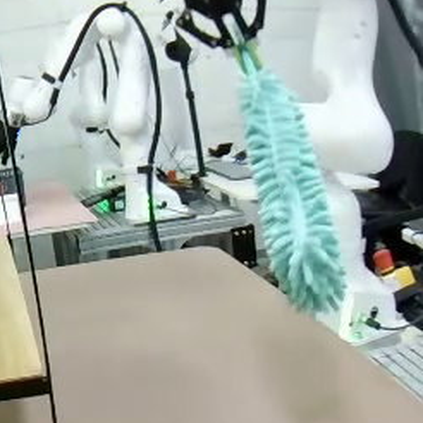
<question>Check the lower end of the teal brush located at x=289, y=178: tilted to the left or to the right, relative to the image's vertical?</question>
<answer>To the right</answer>
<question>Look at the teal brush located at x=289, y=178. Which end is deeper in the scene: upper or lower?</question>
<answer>The upper end</answer>
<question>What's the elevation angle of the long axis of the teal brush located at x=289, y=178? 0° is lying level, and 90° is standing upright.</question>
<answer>39°</answer>
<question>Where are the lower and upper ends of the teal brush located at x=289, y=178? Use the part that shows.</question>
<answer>x=313, y=314 and x=251, y=45</answer>
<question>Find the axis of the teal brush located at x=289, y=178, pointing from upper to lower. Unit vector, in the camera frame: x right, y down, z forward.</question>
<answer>[0.08, 0.78, -0.63]</answer>
